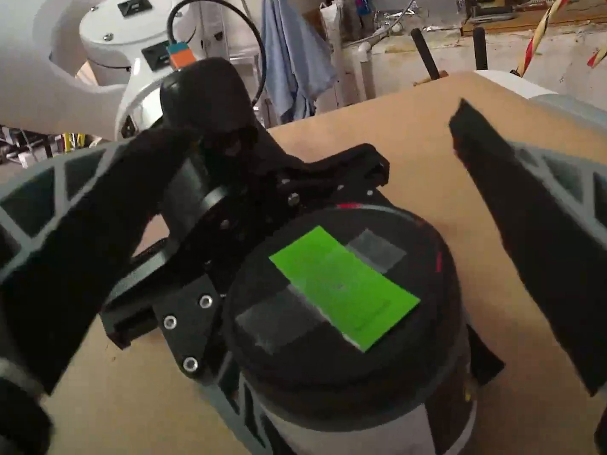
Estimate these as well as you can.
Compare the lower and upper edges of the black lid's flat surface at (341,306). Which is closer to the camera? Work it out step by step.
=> Normal (right, down, forward): [-0.27, -0.74, -0.62]
Result: the lower edge
